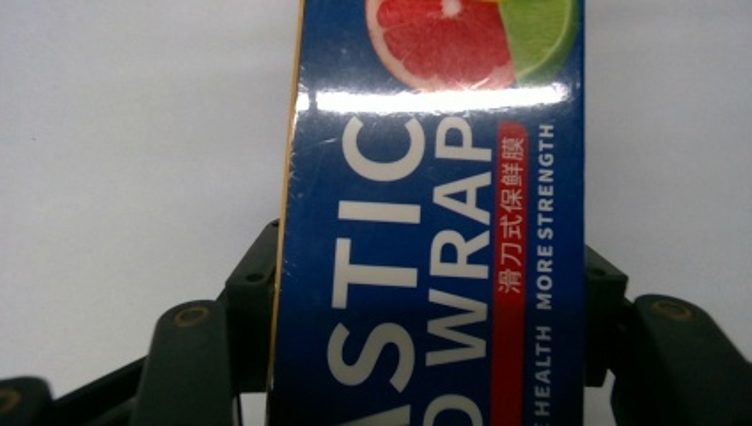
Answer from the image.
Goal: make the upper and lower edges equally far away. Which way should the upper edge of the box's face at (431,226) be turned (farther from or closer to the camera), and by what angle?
turn it 3 degrees closer to the camera

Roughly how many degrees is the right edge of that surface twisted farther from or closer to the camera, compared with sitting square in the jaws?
3 degrees closer

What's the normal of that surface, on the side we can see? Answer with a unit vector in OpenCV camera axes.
(-0.04, -0.09, -1.00)

